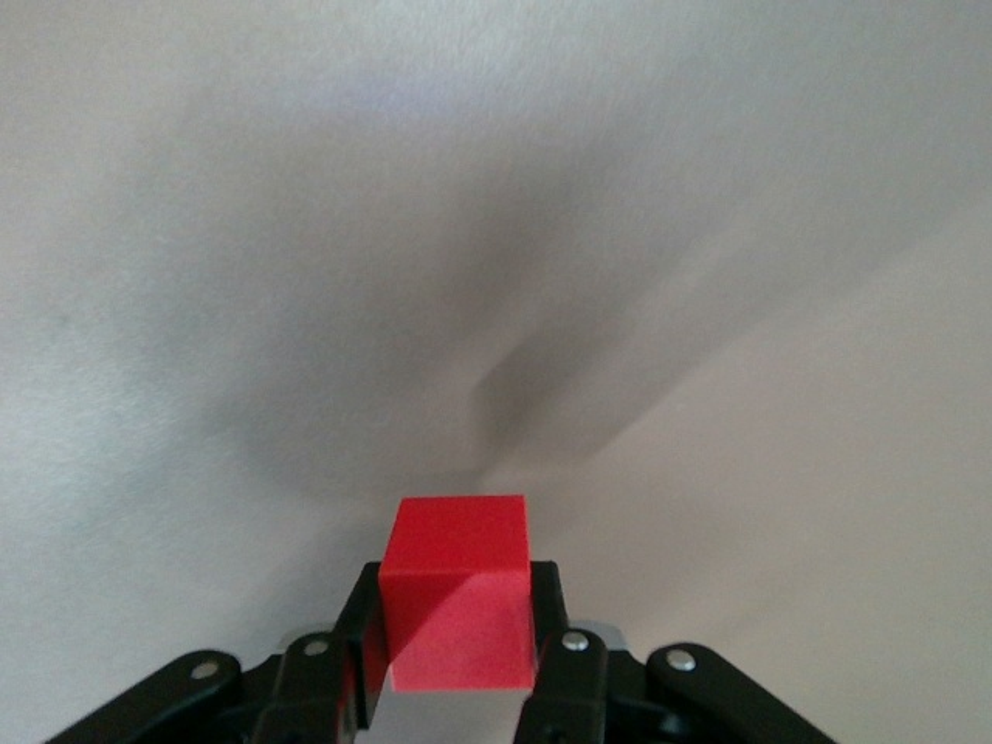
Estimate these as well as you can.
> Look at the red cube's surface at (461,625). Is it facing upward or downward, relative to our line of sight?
Downward.
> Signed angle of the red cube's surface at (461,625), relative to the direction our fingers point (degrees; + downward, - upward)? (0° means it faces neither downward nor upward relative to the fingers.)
6
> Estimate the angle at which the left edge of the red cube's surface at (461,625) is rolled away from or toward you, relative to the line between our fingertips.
Away from me by 1 deg.
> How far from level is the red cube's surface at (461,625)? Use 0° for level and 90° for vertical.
13 deg.
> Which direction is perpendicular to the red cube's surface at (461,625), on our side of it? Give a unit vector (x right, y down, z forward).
(-0.01, 0.22, -0.98)
